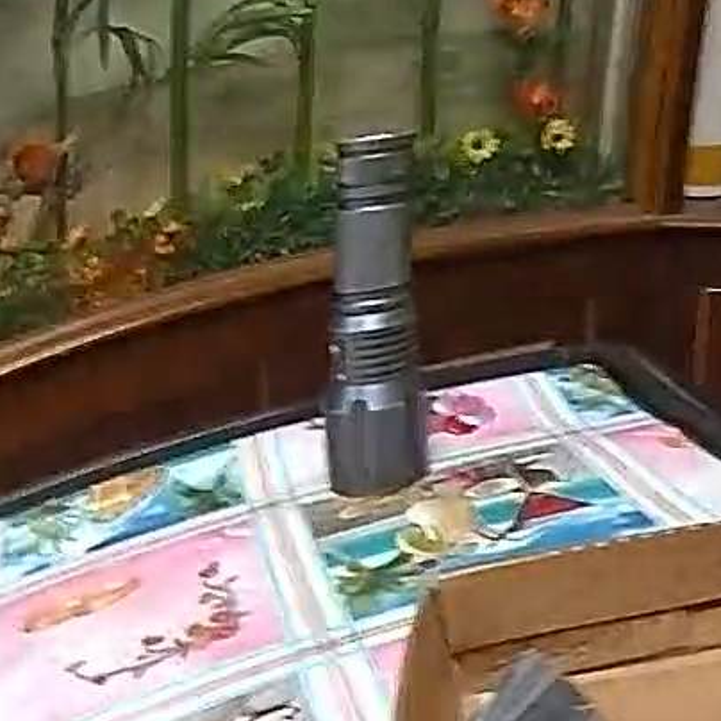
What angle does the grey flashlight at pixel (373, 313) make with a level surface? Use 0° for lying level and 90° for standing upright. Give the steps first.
Ends: upper (381, 132); lower (379, 495)
Axis, lower to upper (right, down, forward): [-0.08, -0.99, -0.14]
Up: [-0.16, -0.96, -0.23]
Result: 83°

